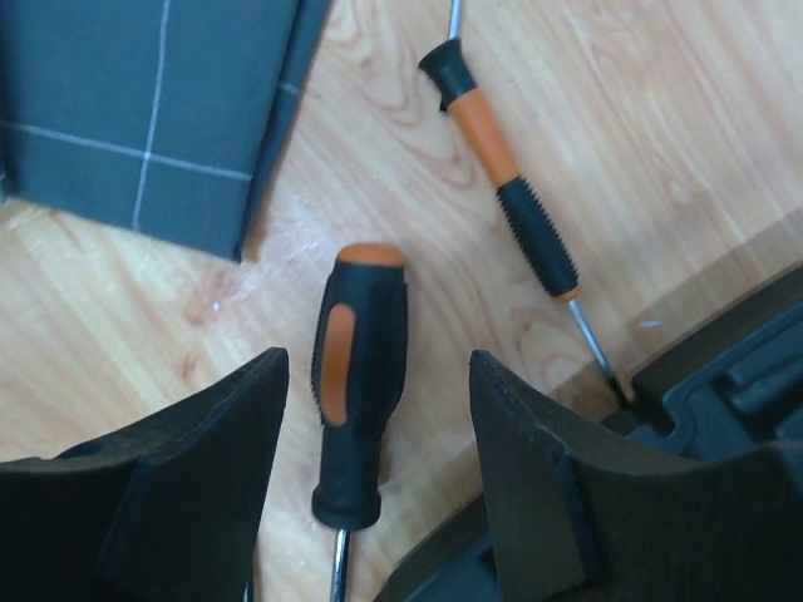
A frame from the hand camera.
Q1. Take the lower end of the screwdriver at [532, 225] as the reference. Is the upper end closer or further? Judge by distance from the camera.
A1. Closer.

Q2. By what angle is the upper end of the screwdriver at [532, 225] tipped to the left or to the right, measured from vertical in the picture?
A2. 28° left.

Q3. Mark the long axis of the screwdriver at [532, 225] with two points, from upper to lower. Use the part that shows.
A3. [437, 47] and [625, 405]

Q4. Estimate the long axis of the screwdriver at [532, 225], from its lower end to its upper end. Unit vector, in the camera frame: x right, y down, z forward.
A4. [-0.51, -0.83, -0.21]

